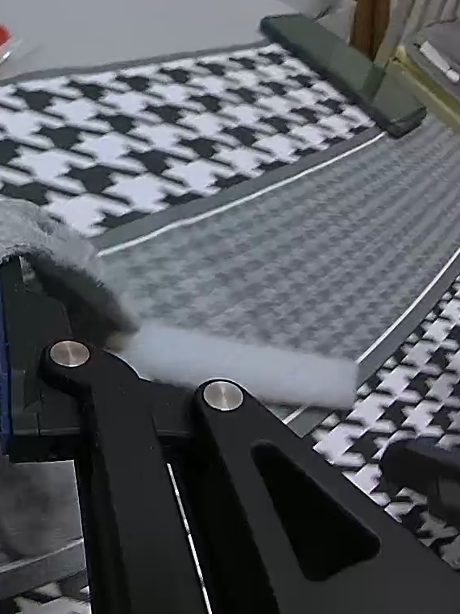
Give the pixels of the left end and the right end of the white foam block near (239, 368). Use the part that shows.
(120, 339) and (358, 388)
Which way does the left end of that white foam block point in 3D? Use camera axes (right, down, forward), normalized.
(-0.92, -0.25, -0.30)
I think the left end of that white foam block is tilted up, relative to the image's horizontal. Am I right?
Yes
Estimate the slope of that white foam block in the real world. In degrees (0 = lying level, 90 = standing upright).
0 deg
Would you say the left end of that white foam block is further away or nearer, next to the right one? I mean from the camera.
Nearer
